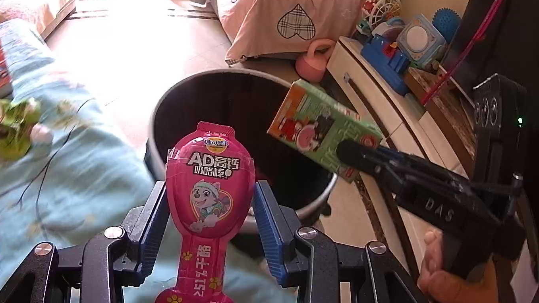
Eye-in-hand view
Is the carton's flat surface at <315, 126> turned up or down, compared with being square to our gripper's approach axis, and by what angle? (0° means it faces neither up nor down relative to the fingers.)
down by 4 degrees
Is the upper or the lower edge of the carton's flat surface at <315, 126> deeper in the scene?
lower
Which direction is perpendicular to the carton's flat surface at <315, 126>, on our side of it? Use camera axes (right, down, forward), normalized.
(-0.25, 0.38, -0.89)
